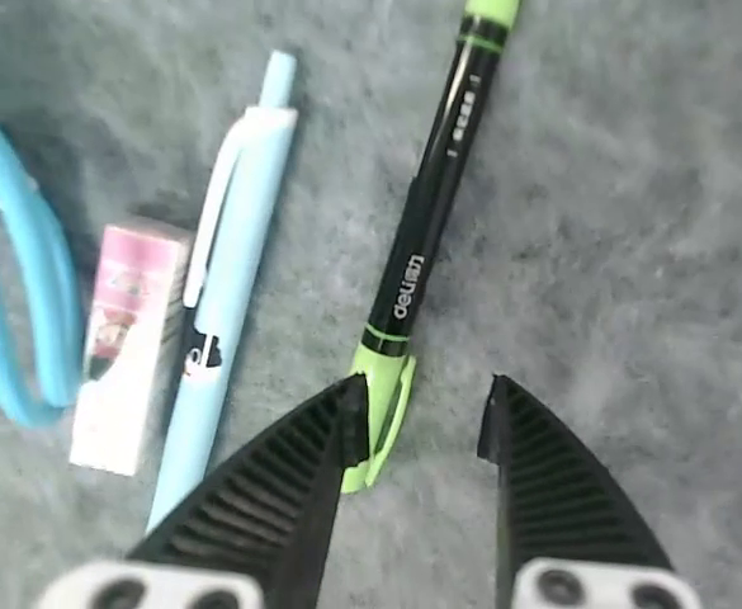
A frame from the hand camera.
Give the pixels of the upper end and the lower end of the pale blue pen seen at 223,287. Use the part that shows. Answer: 274,50 and 170,531
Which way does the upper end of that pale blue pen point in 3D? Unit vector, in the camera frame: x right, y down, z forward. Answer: (0.26, -0.93, -0.26)
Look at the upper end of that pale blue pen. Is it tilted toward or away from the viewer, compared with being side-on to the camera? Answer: toward the viewer
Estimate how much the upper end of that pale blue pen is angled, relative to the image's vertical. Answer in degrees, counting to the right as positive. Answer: 12
